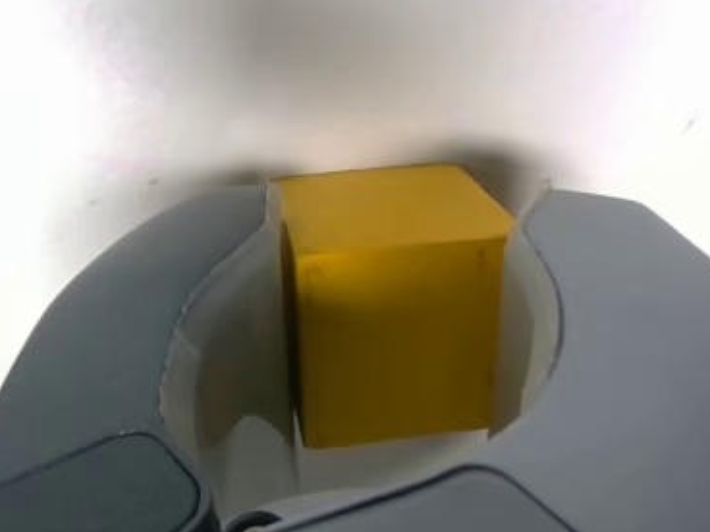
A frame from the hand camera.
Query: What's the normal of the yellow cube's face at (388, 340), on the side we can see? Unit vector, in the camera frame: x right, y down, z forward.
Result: [0.15, 0.33, -0.93]
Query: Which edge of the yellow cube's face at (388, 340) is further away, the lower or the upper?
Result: The lower edge
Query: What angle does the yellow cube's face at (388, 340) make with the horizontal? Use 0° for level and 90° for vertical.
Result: 7°
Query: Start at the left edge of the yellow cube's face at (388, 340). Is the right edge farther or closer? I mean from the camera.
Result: Farther
